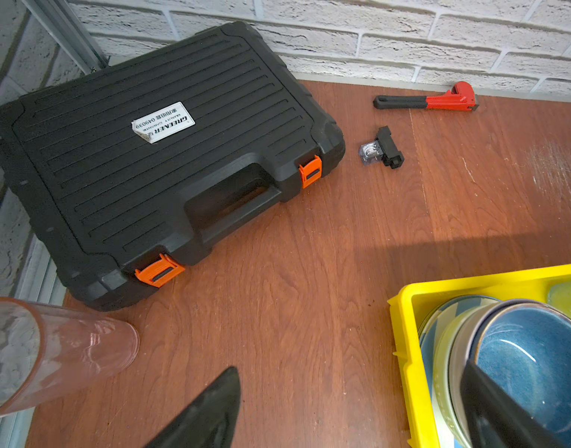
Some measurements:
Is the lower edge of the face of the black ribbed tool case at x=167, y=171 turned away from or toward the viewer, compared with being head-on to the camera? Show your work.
Normal (right, down, forward): x=-0.08, y=-0.37, z=-0.93
Result: toward the viewer
